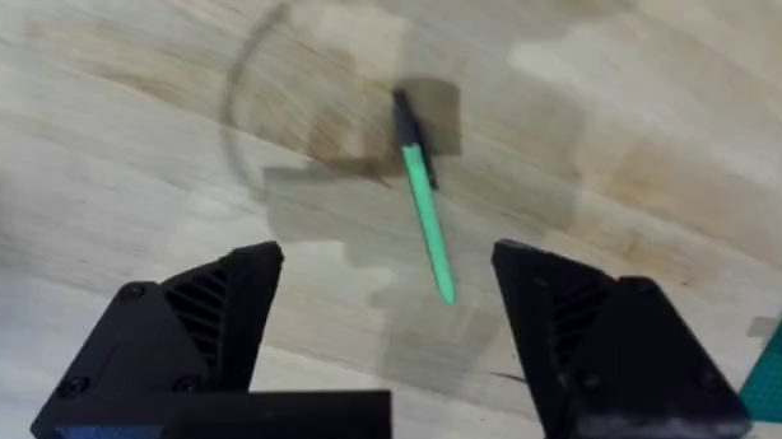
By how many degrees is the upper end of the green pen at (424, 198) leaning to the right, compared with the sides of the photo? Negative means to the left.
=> -13
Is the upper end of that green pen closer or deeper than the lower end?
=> closer
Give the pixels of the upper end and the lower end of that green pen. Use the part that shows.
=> (399, 90) and (449, 304)
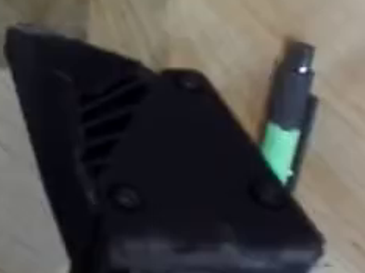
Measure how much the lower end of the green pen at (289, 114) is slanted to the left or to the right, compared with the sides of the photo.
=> 7 deg left
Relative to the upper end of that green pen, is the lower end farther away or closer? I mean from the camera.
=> farther away
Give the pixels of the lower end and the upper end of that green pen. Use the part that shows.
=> (280, 188) and (298, 42)
